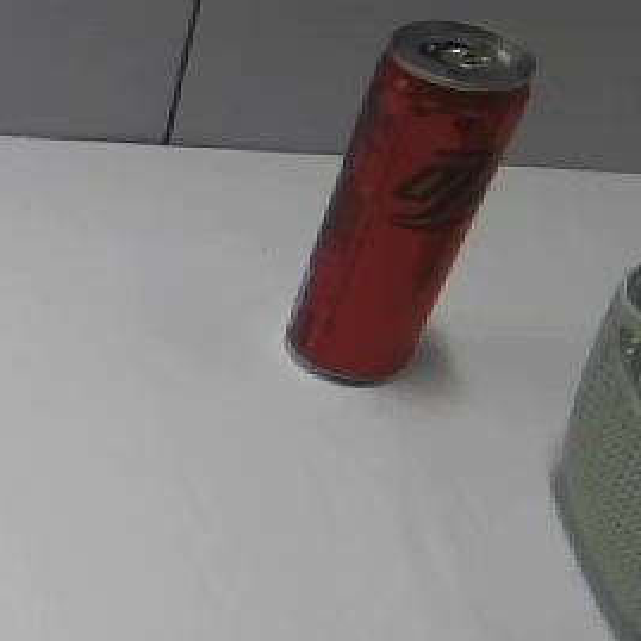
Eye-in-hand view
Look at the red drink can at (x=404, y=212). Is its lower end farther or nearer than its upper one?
farther
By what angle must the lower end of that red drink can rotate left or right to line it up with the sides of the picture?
turn it 24 degrees right
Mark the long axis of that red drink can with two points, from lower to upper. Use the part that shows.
(x=331, y=378) and (x=484, y=28)
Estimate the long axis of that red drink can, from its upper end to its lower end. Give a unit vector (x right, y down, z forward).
x=-0.27, y=0.75, z=0.60
